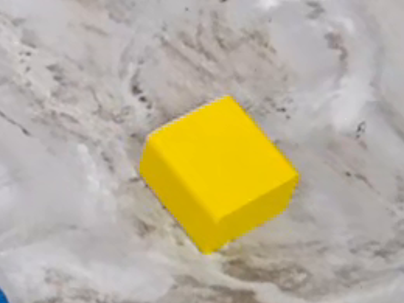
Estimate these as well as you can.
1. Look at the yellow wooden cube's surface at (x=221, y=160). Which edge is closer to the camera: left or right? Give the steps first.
Normal (right, down, forward): [0.22, -0.62, -0.75]
Result: The left edge
